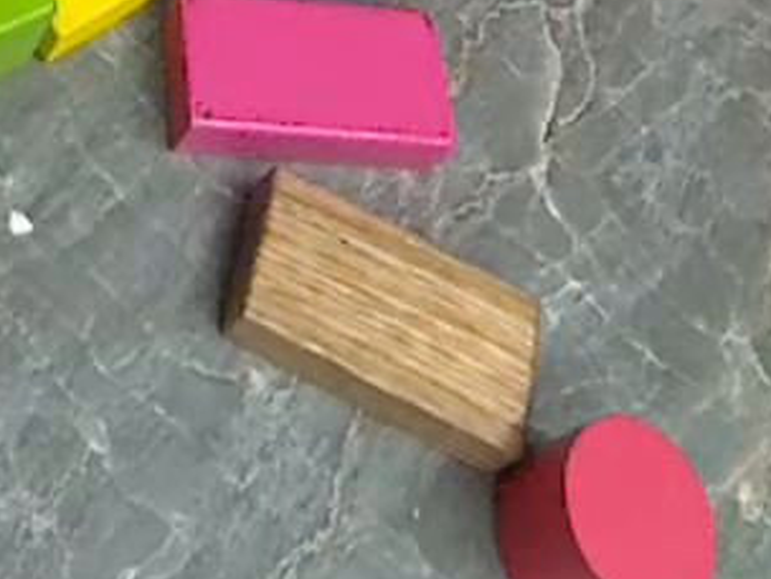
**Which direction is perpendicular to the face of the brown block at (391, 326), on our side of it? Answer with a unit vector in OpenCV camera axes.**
(0.38, -0.22, -0.90)

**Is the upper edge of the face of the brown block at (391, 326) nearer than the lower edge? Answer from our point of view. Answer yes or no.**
No

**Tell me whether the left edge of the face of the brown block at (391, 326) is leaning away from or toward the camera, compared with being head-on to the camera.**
Toward the camera

